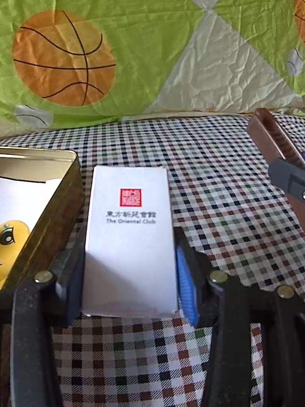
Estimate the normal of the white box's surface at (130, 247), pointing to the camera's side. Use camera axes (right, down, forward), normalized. x=0.12, y=-0.49, z=-0.86
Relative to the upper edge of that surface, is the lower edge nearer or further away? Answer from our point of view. Nearer
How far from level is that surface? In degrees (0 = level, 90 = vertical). 19 degrees
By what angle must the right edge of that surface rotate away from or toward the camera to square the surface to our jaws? Turn it toward the camera by 2 degrees
